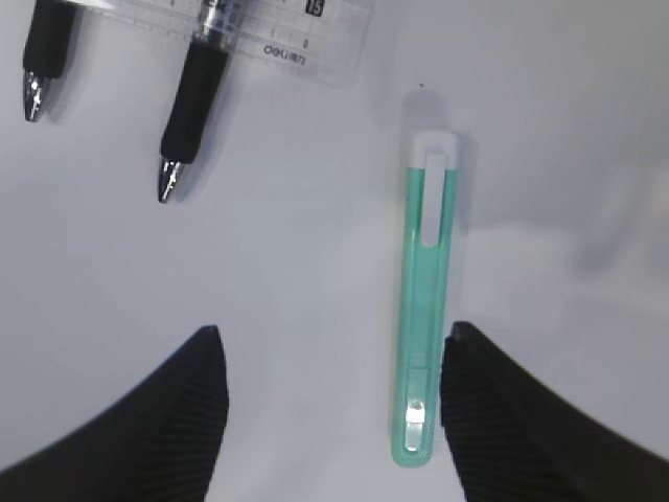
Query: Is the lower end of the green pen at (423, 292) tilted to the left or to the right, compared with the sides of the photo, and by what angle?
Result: left by 4 degrees
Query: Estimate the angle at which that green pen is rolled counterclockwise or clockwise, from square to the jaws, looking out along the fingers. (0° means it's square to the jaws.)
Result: 0 degrees
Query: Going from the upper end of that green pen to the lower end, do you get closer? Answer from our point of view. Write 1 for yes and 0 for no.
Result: 0
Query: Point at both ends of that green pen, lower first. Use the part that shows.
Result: (411, 467) and (435, 130)
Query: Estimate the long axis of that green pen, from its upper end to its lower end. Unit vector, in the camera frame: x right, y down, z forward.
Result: (-0.01, 0.93, 0.36)
